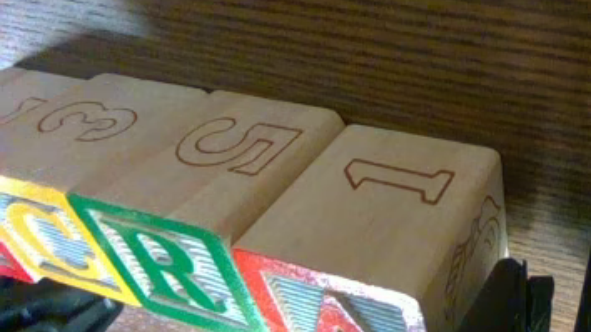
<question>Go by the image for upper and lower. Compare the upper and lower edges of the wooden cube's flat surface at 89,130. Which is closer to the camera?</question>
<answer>Lower.</answer>
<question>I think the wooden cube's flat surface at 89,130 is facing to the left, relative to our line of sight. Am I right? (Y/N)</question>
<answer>Y</answer>
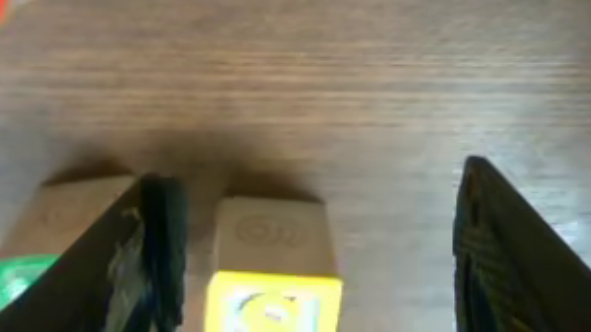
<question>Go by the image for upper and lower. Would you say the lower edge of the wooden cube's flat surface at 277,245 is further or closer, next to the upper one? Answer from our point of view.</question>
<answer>Closer.</answer>
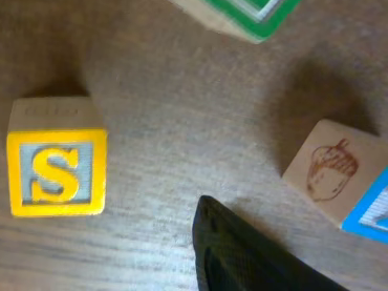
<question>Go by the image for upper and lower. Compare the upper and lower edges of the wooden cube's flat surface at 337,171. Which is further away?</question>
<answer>Upper.</answer>
